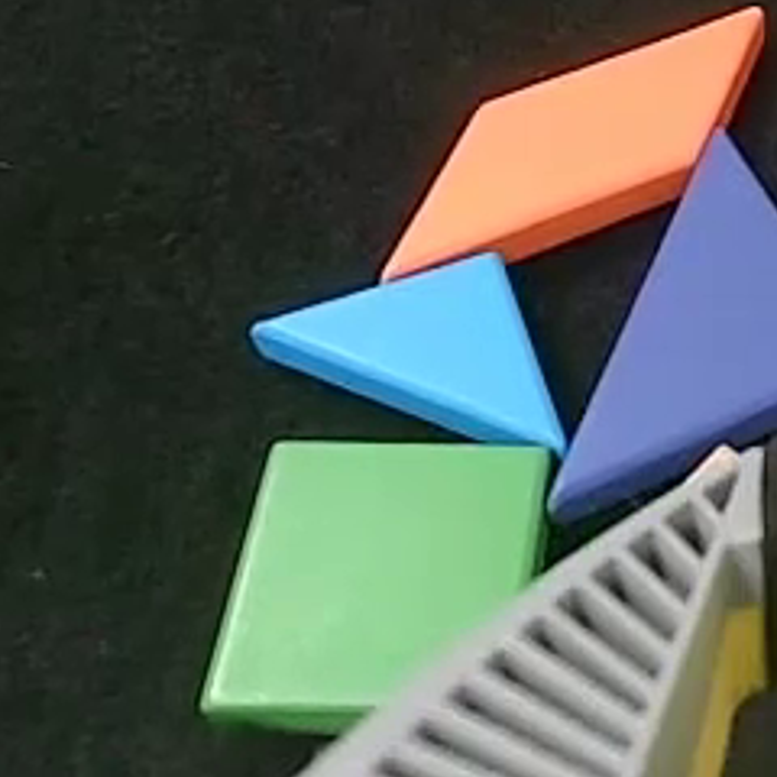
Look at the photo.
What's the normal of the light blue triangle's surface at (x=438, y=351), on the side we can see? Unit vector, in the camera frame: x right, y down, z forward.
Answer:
[-0.23, -0.49, -0.84]
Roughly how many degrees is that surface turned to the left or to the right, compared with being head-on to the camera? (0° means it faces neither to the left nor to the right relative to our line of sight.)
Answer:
To the left by 14°
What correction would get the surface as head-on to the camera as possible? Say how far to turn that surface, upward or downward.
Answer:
Turn it downward by 31°
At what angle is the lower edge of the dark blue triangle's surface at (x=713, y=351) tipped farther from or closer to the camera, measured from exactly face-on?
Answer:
Closer to the camera by 30°
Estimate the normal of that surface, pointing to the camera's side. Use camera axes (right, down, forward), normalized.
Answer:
[-0.21, -0.48, -0.85]
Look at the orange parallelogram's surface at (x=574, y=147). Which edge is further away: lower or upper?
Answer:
The upper edge
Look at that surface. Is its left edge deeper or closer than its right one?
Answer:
Deeper
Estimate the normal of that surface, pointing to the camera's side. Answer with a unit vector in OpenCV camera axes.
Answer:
[-0.25, -0.56, -0.79]
